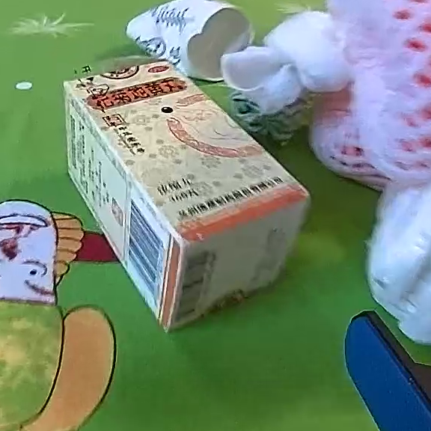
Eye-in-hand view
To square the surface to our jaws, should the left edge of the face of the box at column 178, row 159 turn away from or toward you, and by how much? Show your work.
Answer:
Normal (right, down, forward): (0.15, -0.69, -0.71)
Line between the fingertips: (0.99, 0.00, 0.14)
Result: turn it 2° away from me
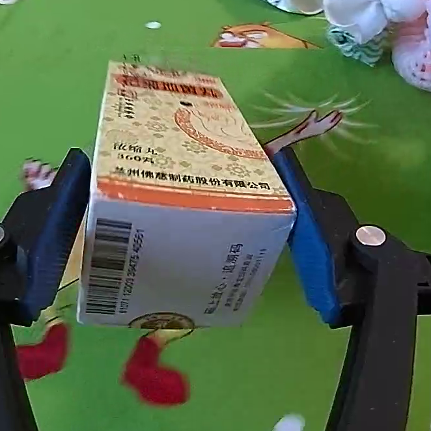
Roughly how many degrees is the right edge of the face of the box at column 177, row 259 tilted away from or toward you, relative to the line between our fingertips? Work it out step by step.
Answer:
Normal (right, down, forward): (0.20, 0.65, -0.74)
Line between the fingertips: (1.00, -0.01, 0.09)
Result: 7° away
